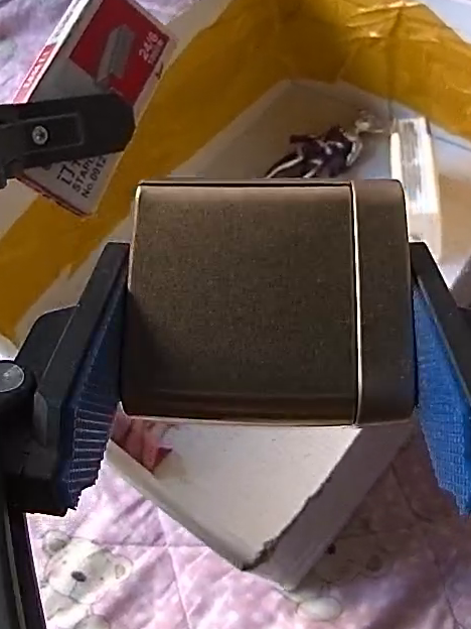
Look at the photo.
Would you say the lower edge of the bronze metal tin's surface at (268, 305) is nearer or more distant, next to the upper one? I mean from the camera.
nearer
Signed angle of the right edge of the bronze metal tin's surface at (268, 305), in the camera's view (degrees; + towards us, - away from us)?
5
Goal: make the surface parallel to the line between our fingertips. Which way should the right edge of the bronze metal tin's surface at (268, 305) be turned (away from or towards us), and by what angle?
turn it away from us by 6 degrees
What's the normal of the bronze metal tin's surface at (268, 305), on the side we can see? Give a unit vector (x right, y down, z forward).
(-0.14, -0.20, -0.97)
